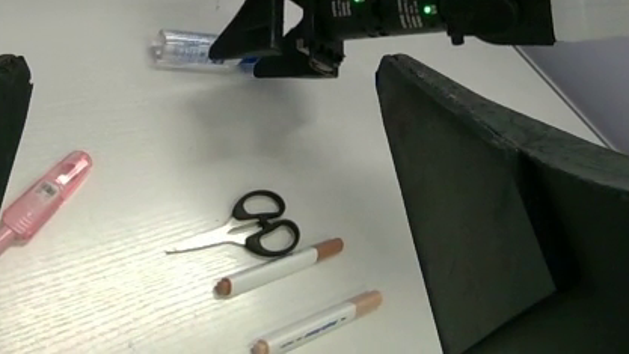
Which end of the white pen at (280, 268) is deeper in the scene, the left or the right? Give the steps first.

Ends: right (343, 243); left (215, 292)
Axis, left to right (right, down, forward): [0.79, -0.24, 0.56]
Result: right

